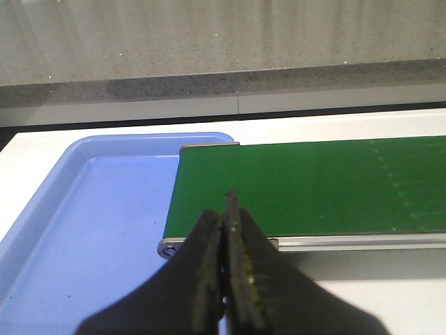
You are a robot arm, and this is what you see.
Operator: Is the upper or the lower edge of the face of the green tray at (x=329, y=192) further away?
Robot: the upper edge
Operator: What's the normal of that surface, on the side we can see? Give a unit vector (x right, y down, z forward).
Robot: [-0.09, -0.77, -0.63]
